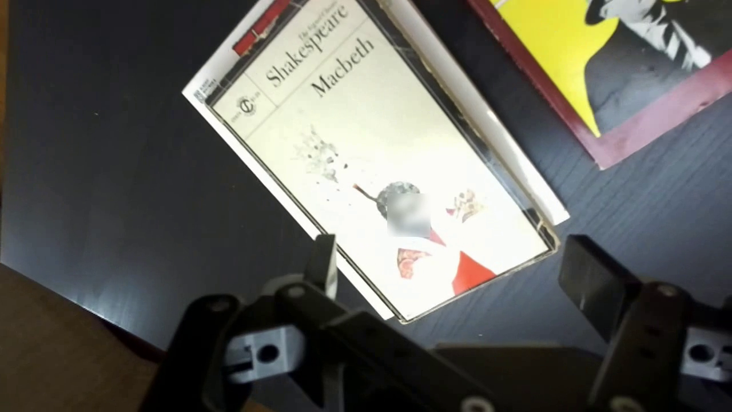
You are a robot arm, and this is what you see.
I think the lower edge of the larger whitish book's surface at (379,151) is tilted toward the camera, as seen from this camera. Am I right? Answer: No
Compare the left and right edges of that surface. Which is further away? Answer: The left edge
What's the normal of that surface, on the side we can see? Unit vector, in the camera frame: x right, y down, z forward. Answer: (-0.22, 0.39, -0.89)
